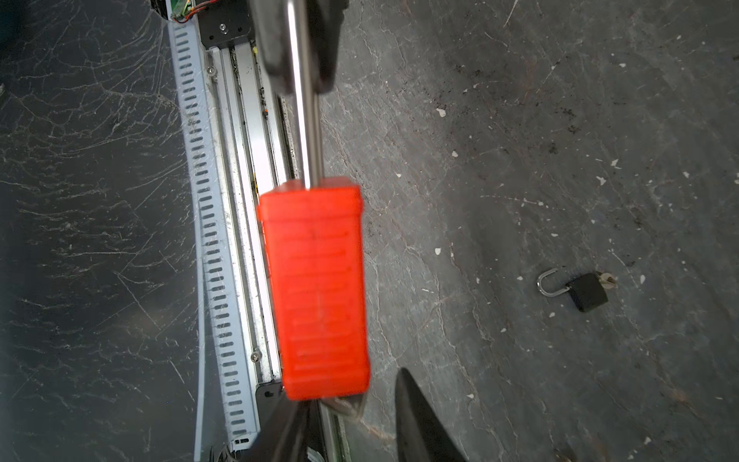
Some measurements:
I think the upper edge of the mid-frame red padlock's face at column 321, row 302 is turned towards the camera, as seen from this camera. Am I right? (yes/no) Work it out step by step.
Normal (right, down, forward): [0.15, 0.26, -0.95]
Result: yes
